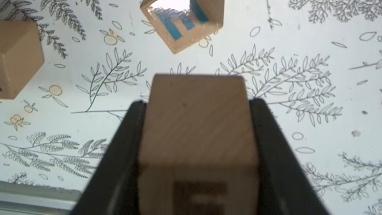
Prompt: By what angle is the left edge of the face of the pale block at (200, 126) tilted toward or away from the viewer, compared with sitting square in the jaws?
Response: 0°.

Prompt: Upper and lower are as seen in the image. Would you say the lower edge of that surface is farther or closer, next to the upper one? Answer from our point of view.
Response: Closer.

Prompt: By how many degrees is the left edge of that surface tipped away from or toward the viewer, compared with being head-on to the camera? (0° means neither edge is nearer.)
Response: 2° toward the viewer.

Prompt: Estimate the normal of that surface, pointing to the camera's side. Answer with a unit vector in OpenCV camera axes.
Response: x=0.01, y=-0.59, z=-0.81

